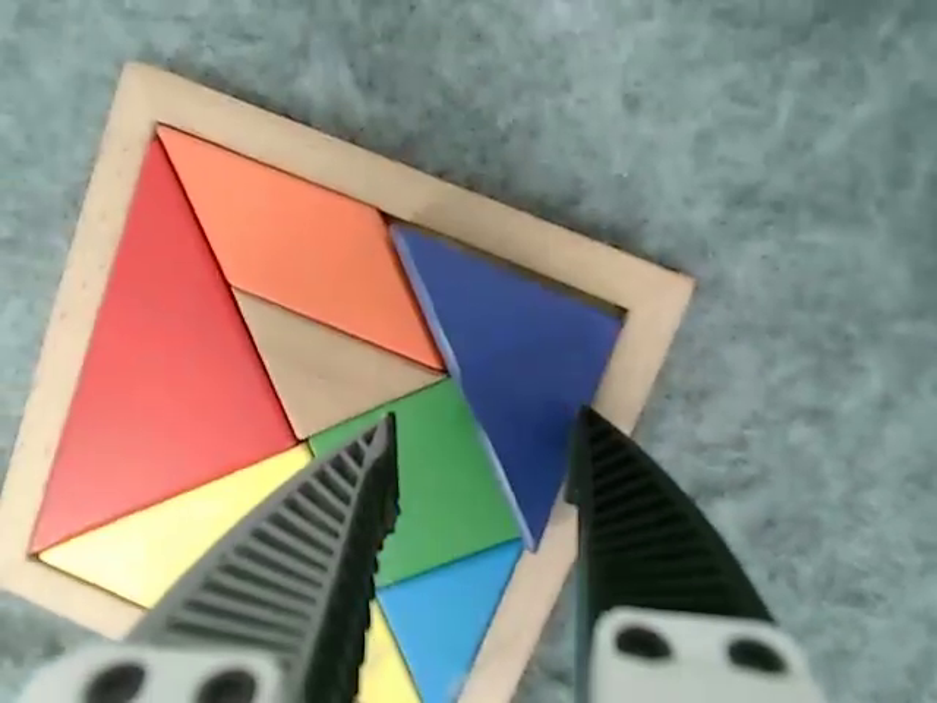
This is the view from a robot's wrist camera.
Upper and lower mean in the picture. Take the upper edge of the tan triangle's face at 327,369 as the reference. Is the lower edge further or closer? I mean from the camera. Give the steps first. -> Normal (right, down, forward): [-0.11, 0.11, -0.99]
Result: further
